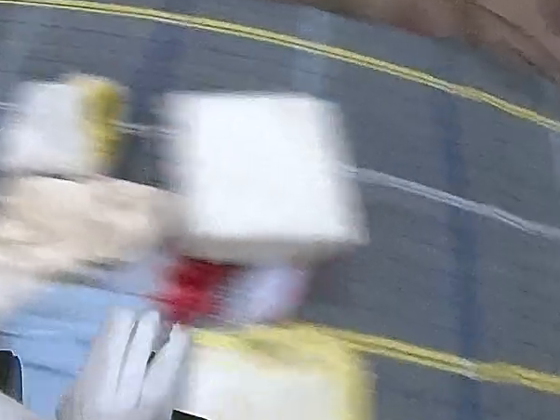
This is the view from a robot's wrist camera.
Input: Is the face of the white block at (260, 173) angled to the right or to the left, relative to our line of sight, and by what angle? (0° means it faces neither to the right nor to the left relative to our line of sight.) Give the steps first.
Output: Normal (right, down, forward): [0.28, -0.42, -0.86]
Result: 16° to the right
